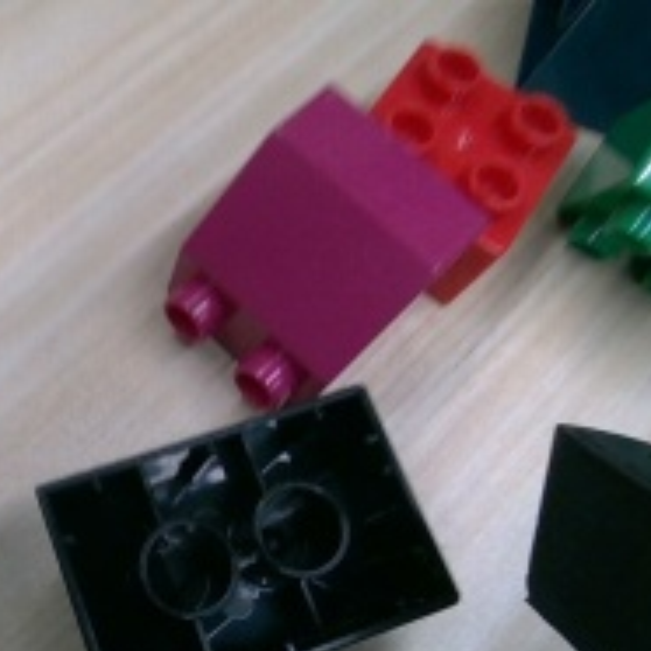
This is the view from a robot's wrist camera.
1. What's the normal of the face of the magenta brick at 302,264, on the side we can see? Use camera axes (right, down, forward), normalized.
x=-0.21, y=0.13, z=-0.97
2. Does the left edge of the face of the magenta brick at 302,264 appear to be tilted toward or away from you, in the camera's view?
away from me
